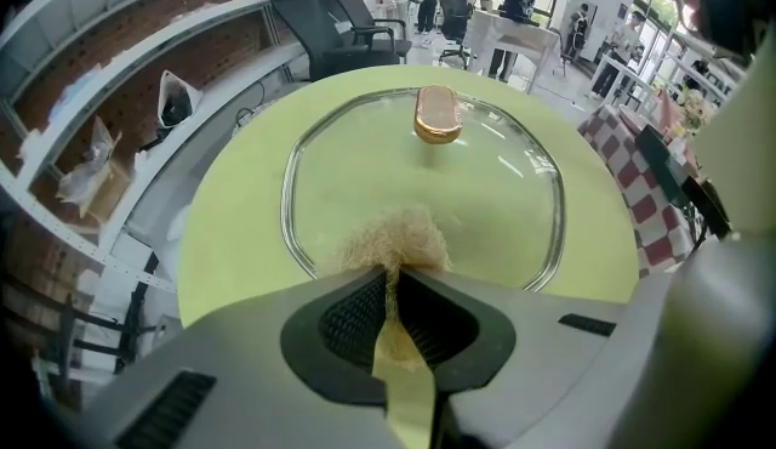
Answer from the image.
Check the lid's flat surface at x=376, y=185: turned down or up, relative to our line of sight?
up
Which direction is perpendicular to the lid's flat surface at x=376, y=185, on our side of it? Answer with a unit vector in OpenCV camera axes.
x=-0.04, y=-0.38, z=-0.93
